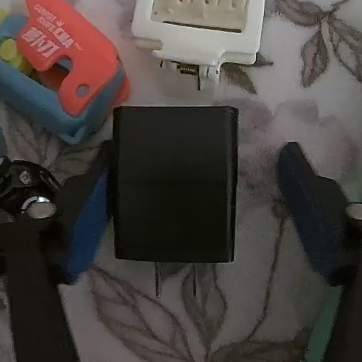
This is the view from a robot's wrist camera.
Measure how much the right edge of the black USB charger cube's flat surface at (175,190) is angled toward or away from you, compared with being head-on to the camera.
Toward me by 4 degrees.

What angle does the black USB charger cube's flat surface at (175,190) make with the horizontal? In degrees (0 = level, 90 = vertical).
6 degrees.

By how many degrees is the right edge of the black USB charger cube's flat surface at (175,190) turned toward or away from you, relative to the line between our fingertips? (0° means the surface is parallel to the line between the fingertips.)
0 degrees.

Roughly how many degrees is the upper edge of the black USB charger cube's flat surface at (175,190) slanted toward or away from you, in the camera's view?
Toward me by 1 degree.

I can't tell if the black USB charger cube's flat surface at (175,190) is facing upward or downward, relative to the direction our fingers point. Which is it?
Upward.

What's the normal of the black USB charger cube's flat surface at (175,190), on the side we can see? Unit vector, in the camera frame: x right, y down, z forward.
(-0.05, -0.01, -1.00)

